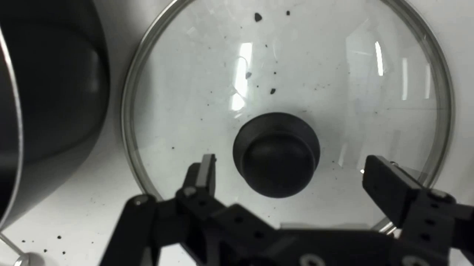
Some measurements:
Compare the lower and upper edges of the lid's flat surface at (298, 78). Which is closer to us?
upper

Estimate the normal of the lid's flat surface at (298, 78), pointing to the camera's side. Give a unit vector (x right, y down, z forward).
(-0.10, 0.33, -0.94)

